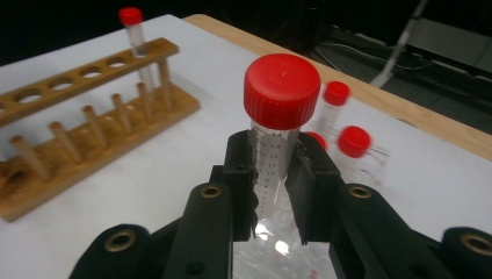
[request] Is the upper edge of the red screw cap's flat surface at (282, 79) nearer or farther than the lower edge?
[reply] Farther.
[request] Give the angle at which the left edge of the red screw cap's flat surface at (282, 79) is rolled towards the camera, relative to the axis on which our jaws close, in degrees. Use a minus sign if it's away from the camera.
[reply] -1
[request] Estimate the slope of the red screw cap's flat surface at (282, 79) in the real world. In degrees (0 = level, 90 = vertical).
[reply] 12°.
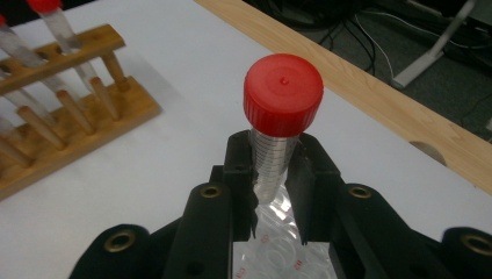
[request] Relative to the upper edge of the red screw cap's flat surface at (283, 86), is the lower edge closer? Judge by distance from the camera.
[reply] Yep.
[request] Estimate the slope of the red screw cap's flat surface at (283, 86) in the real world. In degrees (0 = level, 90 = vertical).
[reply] 12°.
